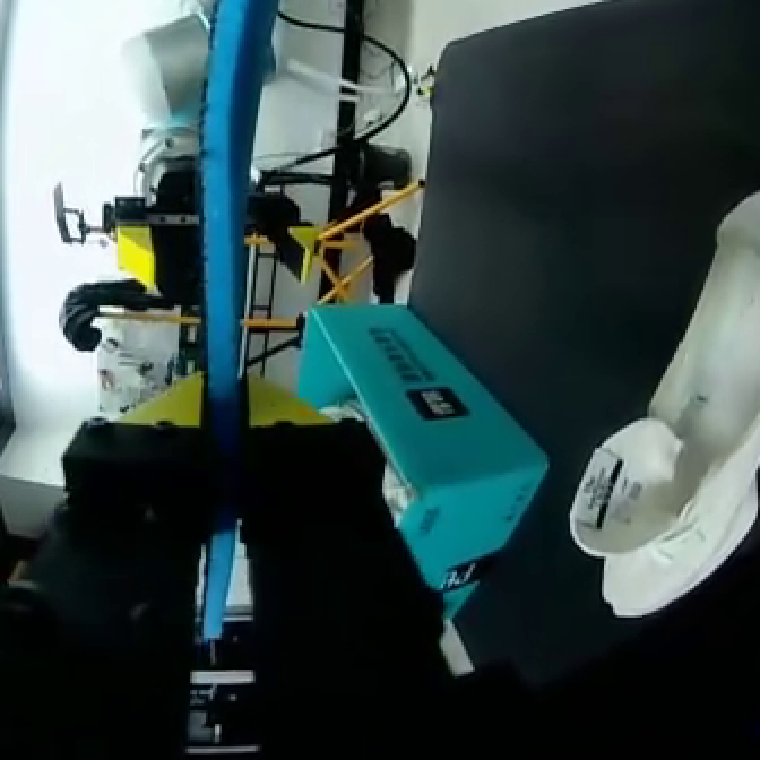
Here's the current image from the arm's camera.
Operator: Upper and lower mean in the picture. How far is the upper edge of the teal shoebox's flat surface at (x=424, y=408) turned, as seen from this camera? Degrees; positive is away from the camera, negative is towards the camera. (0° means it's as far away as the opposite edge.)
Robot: 57
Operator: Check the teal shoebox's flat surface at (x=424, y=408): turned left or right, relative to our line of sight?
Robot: right
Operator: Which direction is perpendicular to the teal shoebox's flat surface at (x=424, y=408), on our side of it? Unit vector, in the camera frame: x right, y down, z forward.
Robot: (0.19, -0.85, -0.50)
